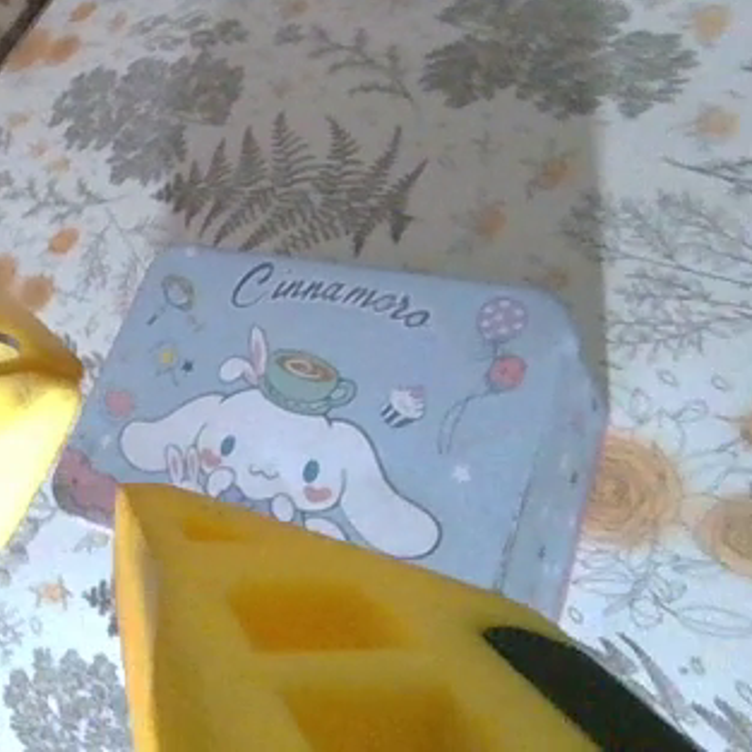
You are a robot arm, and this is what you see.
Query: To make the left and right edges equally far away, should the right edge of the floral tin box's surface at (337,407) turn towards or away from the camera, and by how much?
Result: turn it 22° away from the camera
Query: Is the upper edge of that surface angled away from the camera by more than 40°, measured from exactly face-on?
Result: no
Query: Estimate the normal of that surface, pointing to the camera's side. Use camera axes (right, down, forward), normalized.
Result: x=-0.33, y=-0.41, z=-0.85
